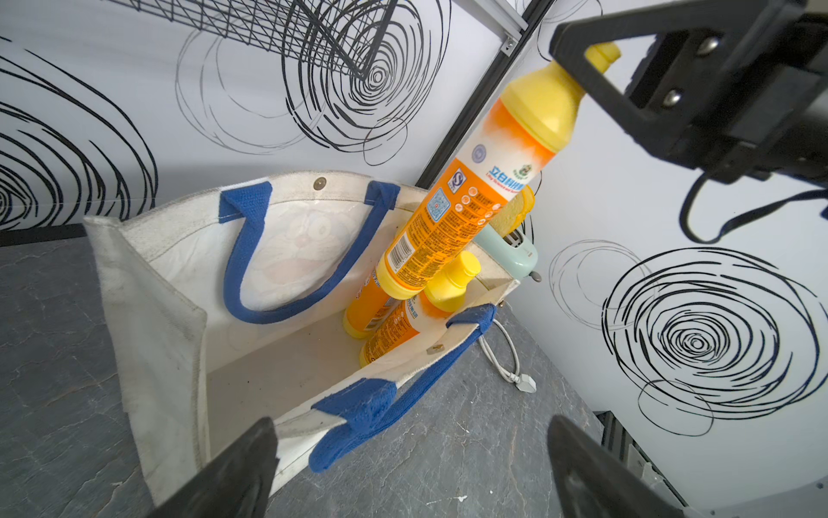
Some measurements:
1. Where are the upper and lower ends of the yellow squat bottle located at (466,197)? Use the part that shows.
(571,76) and (384,292)
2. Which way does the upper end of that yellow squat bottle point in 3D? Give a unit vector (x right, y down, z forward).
(0.53, -0.57, -0.62)
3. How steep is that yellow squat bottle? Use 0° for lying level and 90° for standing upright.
88°
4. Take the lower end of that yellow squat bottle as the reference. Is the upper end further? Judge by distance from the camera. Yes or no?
No
